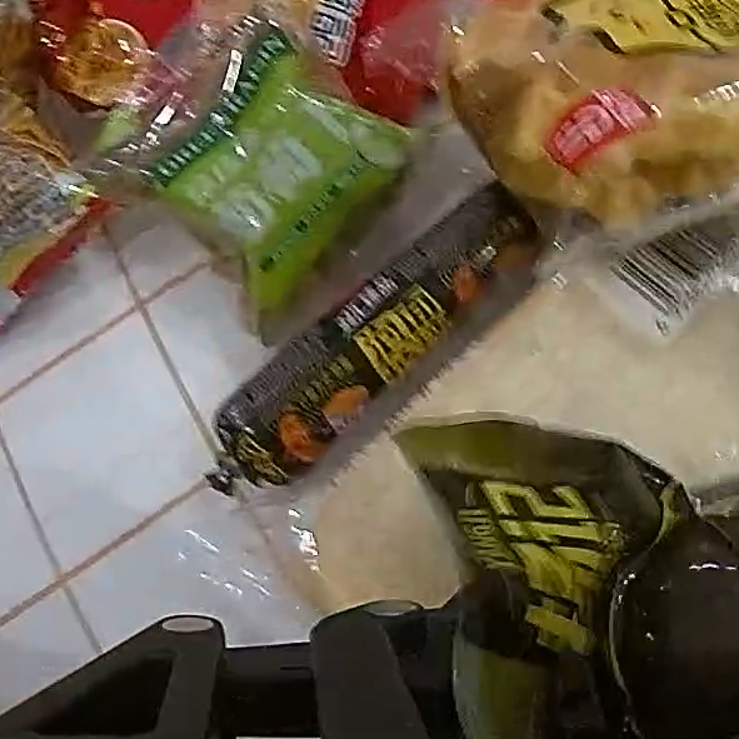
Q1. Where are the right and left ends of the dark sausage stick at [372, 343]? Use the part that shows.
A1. [527, 213] and [223, 477]

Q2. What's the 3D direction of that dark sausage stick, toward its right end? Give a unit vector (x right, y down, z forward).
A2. x=0.75, y=-0.65, z=0.11

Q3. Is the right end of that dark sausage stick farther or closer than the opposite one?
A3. farther

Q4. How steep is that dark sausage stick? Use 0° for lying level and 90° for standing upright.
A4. 2°

